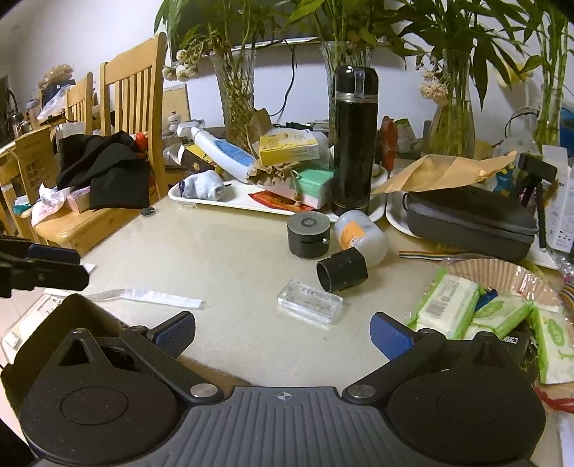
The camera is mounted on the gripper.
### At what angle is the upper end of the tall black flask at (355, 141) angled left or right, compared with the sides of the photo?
2 degrees right

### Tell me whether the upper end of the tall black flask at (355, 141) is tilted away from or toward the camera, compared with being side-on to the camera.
Toward

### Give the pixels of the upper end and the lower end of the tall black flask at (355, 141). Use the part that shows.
(356, 66) and (350, 216)

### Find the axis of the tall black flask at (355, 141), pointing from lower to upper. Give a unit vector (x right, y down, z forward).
x=-0.05, y=-0.81, z=-0.58

